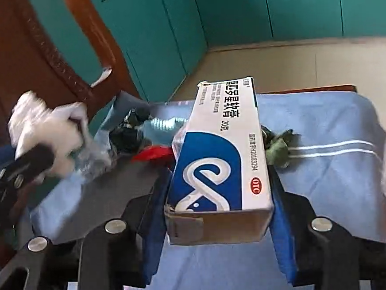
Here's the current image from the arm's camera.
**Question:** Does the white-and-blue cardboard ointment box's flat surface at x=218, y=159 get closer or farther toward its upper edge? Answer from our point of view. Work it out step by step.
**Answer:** Normal (right, down, forward): x=-0.09, y=-0.80, z=-0.60
Result: farther

